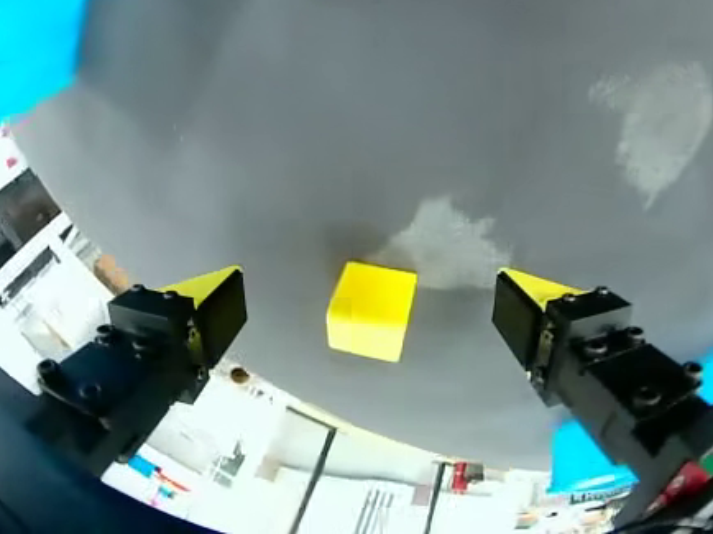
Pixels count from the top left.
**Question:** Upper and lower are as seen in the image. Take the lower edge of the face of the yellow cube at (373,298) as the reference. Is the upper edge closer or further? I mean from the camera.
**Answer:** further

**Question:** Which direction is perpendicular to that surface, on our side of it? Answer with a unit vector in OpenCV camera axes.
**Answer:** x=0.05, y=-0.60, z=-0.80

